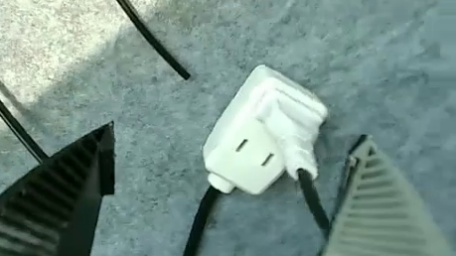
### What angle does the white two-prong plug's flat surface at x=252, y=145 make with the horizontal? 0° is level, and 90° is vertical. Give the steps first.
Normal (right, down, forward): (0.02, 0.35, -0.94)
Up: (0.07, 0.24, -0.97)
Result: 7°.

